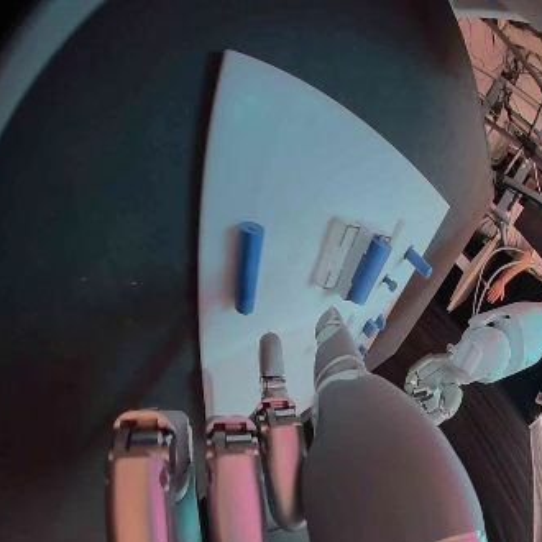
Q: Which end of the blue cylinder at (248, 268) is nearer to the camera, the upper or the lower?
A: the upper end
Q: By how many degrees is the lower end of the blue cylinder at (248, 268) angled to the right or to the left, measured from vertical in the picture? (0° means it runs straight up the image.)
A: 6° to the left
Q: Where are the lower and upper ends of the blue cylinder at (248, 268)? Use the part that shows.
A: (243, 314) and (253, 222)
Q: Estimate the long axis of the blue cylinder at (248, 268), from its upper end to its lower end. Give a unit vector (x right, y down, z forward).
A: (-0.17, 0.84, 0.52)
